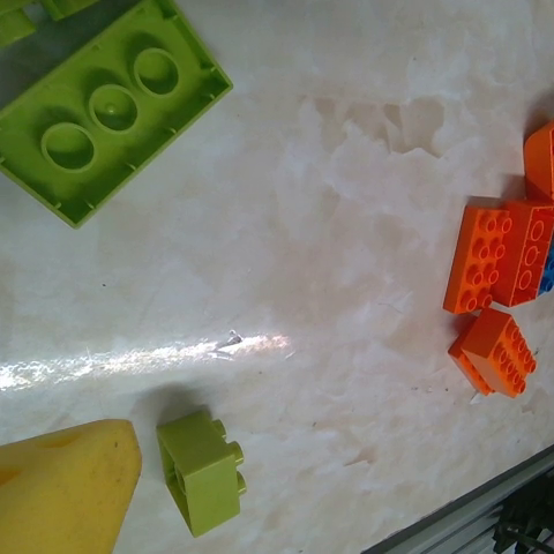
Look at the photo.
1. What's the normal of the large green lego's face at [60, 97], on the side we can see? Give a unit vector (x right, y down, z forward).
[0.47, 0.29, -0.83]
